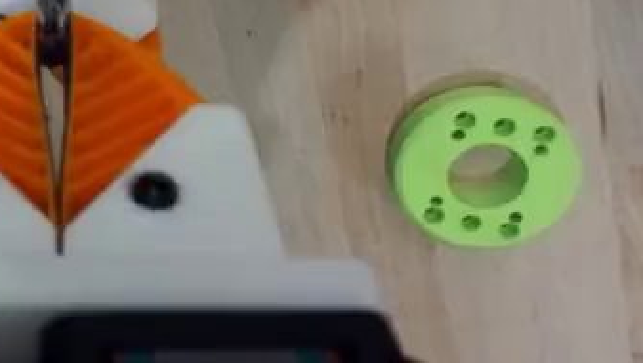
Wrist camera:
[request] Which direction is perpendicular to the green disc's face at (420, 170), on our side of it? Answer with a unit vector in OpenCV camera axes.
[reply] (0.17, 0.47, -0.87)
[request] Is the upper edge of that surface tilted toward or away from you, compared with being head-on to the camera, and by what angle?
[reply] Toward me by 28 deg
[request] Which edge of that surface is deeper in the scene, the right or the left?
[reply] The right edge
